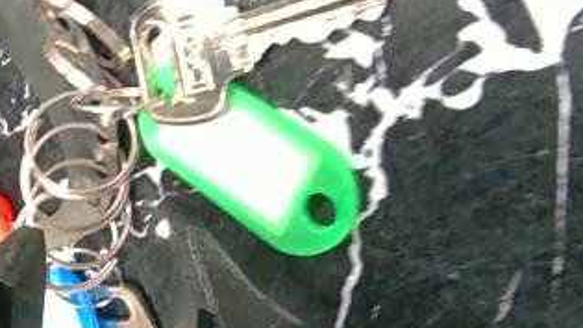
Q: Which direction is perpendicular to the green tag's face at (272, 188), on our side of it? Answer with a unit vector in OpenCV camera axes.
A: [-0.22, 0.32, -0.92]
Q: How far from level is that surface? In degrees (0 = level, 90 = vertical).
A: 18°
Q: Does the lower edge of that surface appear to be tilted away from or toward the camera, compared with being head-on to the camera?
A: away from the camera
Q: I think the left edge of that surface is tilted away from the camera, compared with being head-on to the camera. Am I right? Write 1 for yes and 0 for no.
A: 1
